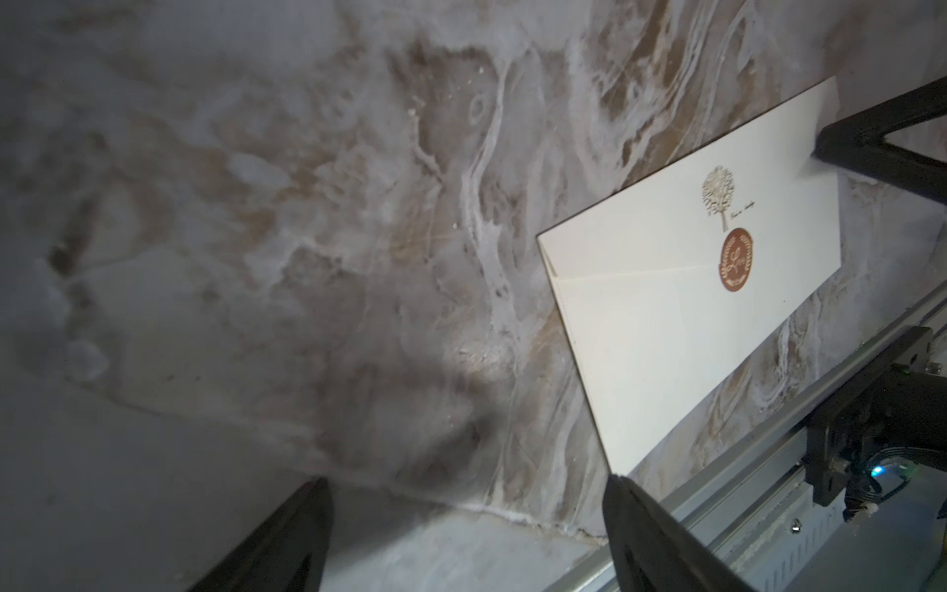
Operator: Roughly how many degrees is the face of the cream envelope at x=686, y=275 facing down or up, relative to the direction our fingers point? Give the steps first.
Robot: Normal (right, down, forward): x=0.43, y=0.09, z=-0.90
Fingers: x=-0.02, y=-0.42, z=0.91
Result: 19 deg up.
